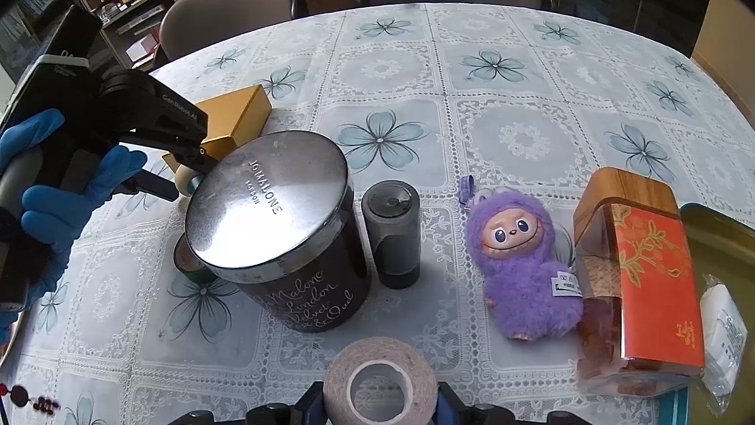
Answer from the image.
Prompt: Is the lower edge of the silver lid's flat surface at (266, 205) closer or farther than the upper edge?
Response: Closer.

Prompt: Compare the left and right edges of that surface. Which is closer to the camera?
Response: Right.

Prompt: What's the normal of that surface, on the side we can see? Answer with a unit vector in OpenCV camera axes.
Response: x=-0.13, y=-0.59, z=-0.79

